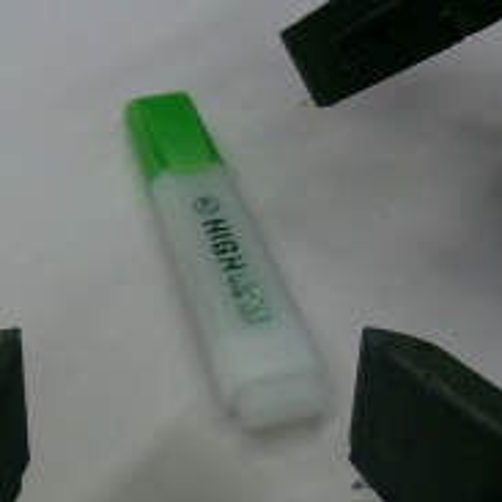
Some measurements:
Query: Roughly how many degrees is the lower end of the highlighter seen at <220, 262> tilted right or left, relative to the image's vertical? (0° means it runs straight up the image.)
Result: right by 22°
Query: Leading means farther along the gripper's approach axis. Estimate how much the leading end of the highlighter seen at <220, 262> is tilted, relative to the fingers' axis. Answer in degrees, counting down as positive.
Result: -39
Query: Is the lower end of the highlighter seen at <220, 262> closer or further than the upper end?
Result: closer
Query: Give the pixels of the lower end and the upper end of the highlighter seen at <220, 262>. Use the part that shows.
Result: <288, 427> and <150, 92>
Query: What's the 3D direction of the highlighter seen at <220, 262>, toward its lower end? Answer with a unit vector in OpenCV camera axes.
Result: [0.34, 0.74, -0.59]
